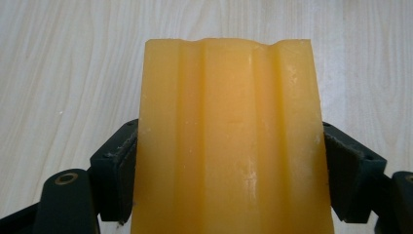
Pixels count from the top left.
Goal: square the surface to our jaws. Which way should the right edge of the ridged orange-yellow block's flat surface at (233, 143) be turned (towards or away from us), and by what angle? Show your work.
Normal (right, down, forward): (-0.01, -0.19, -0.98)
Line between the fingertips: (1.00, 0.00, 0.00)
Result: Turn it away from us by 1 degree
